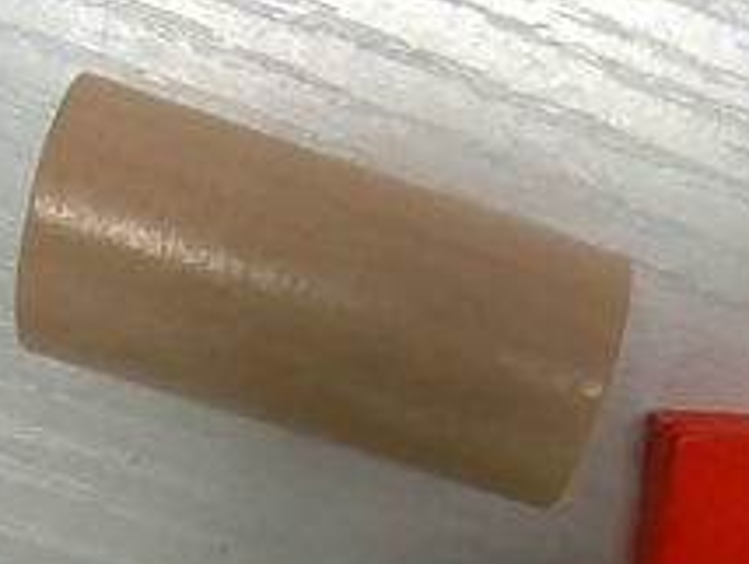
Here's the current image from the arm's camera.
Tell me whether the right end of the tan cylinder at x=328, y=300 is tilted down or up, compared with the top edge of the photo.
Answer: down
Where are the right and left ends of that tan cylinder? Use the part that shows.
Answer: x=607, y=389 and x=29, y=205
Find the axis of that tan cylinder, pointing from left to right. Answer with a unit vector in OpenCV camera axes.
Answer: (0.96, 0.29, 0.01)
